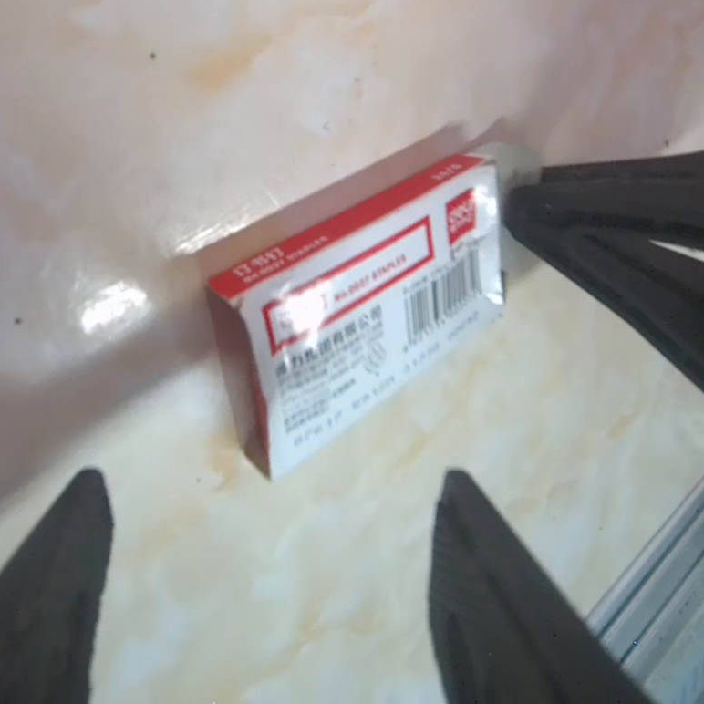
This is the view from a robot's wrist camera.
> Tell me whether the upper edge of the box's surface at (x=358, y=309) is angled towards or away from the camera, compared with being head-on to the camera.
towards the camera
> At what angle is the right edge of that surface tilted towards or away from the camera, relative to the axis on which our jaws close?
away from the camera by 31°
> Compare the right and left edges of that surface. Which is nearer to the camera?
the left edge
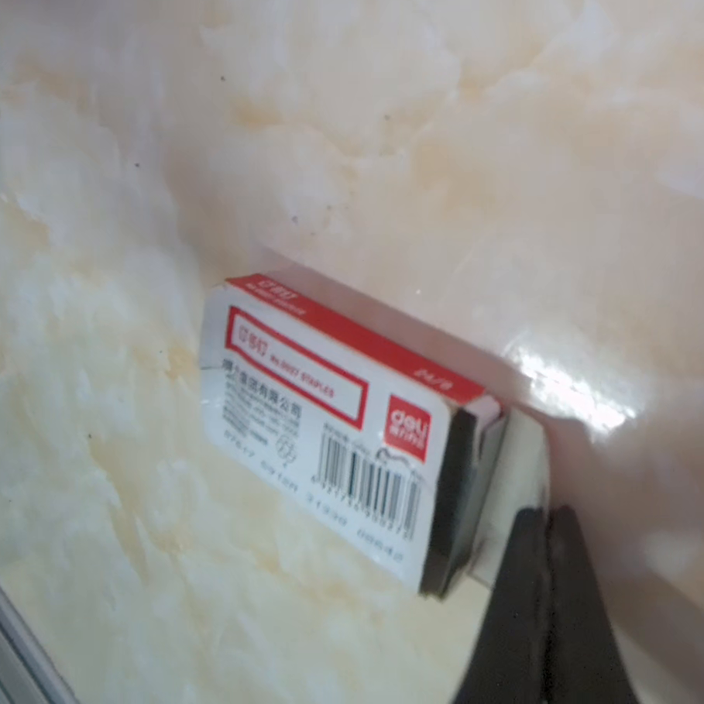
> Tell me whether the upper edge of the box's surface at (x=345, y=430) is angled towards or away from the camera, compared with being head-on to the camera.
towards the camera
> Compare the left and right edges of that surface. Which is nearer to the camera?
the right edge
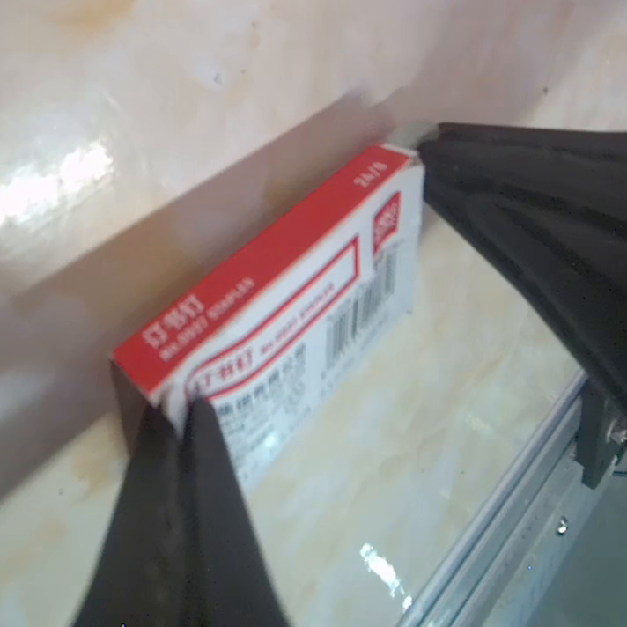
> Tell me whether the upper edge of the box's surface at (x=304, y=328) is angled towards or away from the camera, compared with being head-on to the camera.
towards the camera
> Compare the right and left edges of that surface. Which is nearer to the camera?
the left edge
